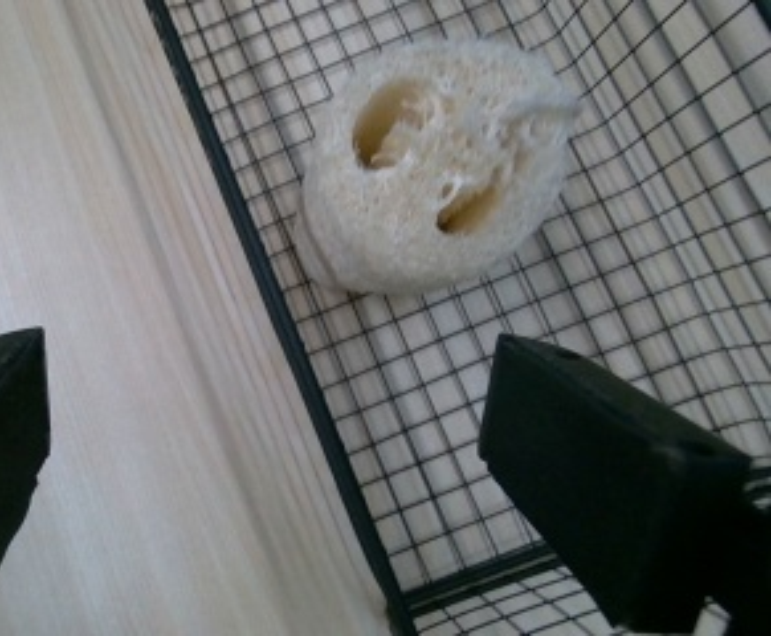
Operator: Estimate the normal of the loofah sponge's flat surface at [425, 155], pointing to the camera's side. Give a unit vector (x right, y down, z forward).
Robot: [0.04, 0.04, -1.00]
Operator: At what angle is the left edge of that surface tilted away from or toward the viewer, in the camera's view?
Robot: Toward by 5°
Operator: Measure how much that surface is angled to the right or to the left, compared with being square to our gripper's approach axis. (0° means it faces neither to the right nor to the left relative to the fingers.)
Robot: Left by 16°
